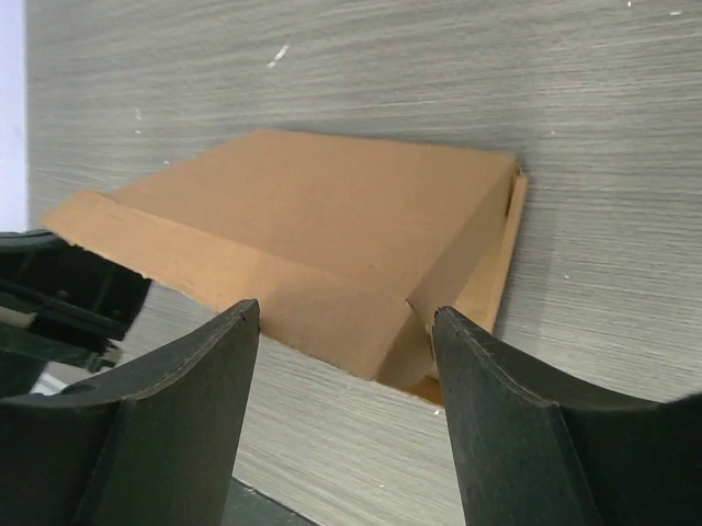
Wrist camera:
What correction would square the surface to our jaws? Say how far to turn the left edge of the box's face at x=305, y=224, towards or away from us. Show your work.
Normal (right, down, forward): (-0.08, -0.82, -0.57)
Line between the fingertips: (1.00, 0.01, 0.00)
Result: Turn it 5 degrees towards us.
